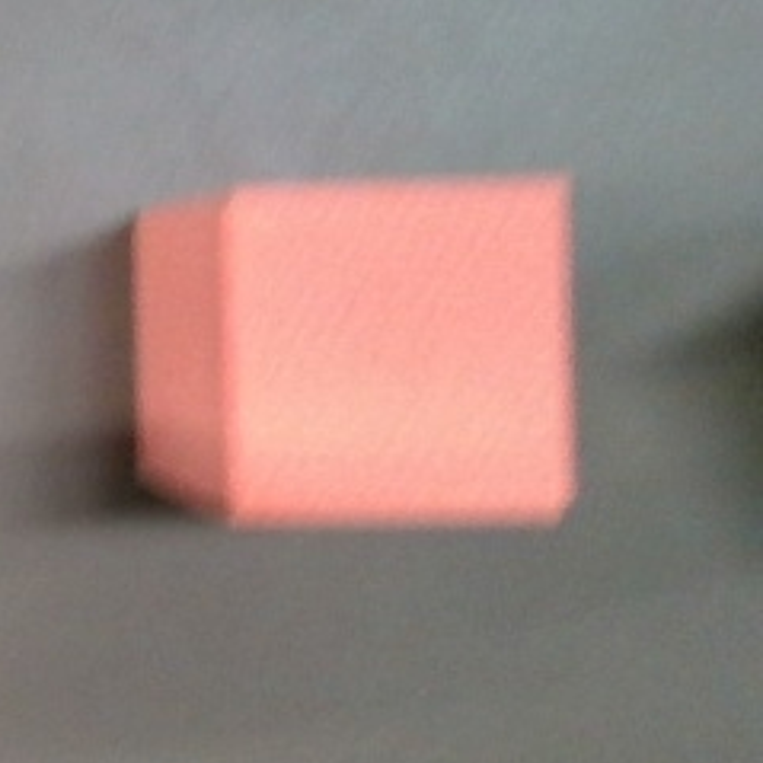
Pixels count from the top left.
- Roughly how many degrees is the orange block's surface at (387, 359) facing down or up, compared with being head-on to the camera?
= 1° down
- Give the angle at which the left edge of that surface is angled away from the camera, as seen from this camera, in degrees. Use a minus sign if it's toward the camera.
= -24
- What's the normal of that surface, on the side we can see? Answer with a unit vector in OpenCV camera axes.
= x=0.40, y=0.04, z=-0.92
